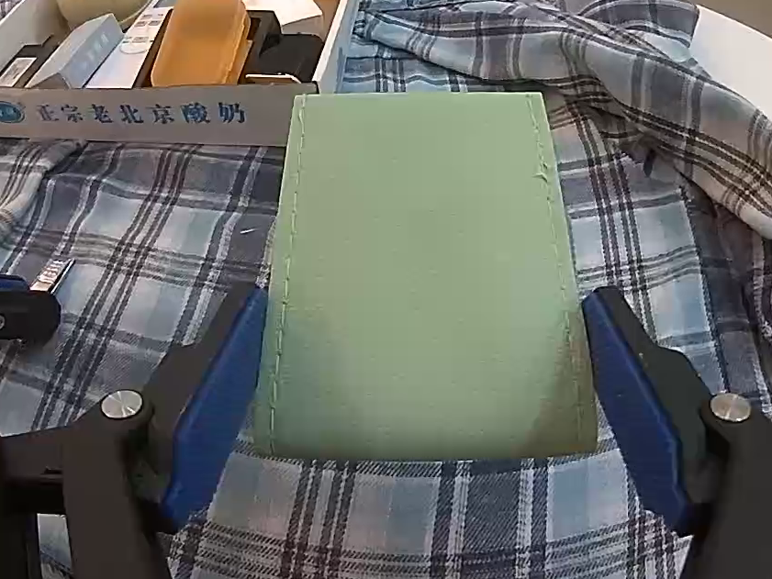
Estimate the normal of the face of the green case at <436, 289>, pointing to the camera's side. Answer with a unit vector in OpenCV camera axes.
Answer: (-0.05, -0.37, -0.93)
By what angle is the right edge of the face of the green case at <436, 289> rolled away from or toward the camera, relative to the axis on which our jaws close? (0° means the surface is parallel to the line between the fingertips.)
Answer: 0 degrees
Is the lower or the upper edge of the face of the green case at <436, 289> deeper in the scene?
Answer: the upper edge
